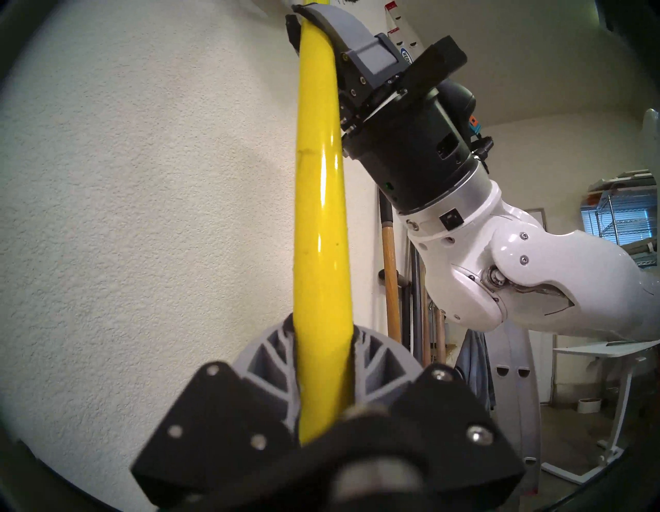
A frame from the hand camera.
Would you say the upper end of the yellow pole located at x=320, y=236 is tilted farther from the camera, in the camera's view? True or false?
true

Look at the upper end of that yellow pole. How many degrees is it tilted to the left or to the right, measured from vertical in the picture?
2 deg to the left

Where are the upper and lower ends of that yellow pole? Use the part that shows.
x=314, y=19 and x=328, y=442

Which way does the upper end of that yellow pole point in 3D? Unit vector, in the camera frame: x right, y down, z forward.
x=-0.04, y=-0.98, z=0.19

